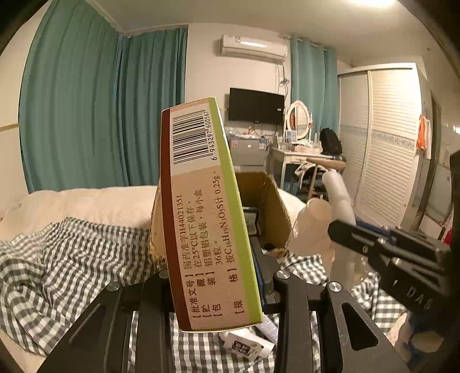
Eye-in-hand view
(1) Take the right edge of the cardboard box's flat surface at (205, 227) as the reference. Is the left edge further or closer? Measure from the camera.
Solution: further
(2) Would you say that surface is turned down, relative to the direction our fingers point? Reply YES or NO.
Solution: NO
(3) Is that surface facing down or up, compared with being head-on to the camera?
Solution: up
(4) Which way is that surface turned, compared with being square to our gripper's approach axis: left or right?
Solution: left
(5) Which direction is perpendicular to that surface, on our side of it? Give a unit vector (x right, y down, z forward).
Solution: [-0.09, -0.40, -0.91]
